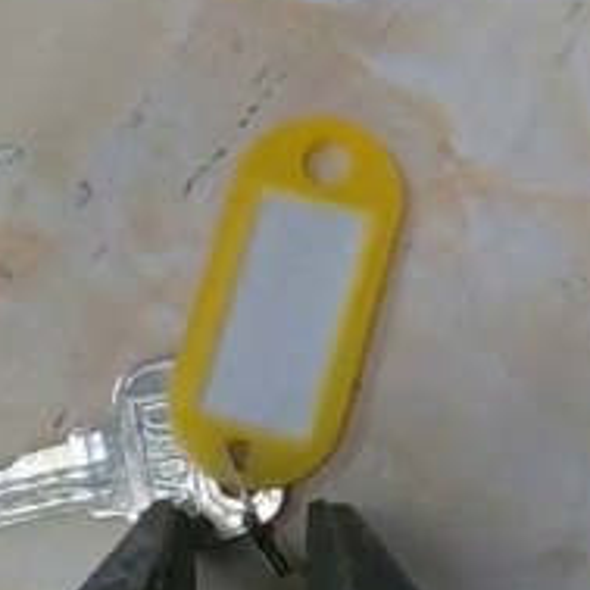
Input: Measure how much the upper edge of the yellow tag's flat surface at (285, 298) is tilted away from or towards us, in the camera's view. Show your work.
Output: Normal (right, down, forward): [-0.08, -0.21, -0.97]
Result: 12 degrees away from us
